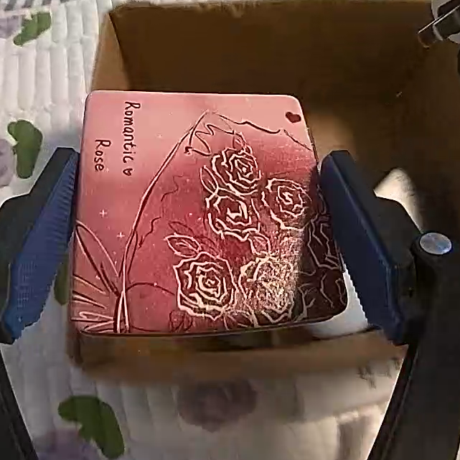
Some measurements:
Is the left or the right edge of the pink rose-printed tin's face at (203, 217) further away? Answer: Right
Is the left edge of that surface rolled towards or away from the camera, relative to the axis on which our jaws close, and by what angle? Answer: Towards by 7°
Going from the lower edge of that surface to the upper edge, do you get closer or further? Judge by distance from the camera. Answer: Further
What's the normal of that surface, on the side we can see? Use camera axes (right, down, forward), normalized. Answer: (0.20, -0.33, -0.92)
